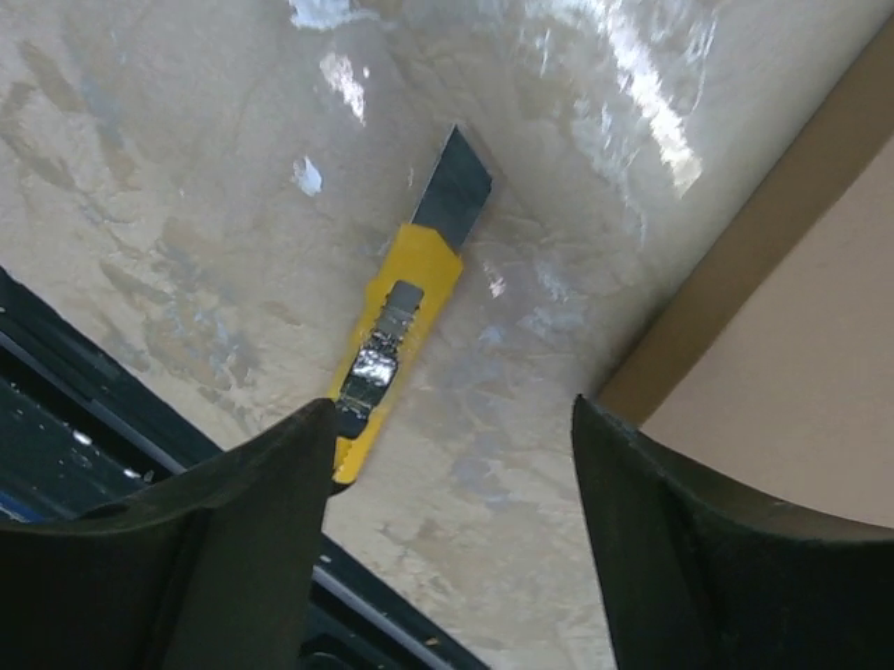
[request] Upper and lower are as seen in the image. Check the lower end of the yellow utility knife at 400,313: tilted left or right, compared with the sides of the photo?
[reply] left
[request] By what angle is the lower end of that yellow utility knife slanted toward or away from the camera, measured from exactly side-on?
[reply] 29° away
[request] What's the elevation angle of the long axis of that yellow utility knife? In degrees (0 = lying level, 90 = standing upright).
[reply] 5°
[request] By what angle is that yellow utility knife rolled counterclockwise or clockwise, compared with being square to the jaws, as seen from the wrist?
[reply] 25° clockwise
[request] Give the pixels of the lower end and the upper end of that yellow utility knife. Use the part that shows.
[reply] 326,488 and 475,137
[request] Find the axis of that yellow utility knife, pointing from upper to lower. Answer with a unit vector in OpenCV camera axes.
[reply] x=-0.39, y=0.81, z=0.44
